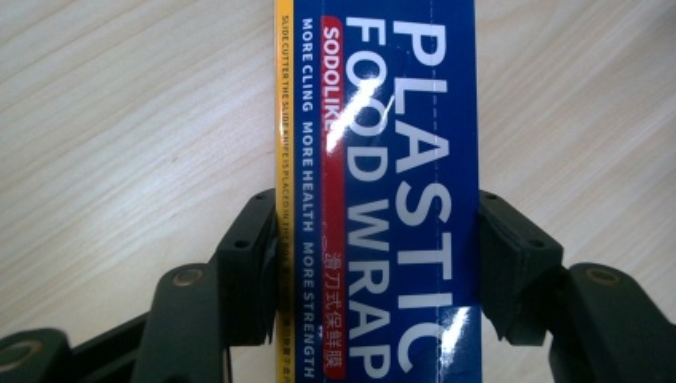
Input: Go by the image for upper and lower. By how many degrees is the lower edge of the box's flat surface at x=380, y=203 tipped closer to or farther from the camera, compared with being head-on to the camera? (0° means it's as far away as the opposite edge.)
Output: closer to the camera by 2 degrees
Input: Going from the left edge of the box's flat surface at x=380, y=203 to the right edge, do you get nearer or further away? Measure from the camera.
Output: further away
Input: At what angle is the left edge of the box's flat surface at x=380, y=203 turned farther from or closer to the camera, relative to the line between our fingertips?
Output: closer to the camera by 6 degrees
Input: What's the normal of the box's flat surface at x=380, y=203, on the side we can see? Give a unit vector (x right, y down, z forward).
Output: [0.10, -0.06, -0.99]
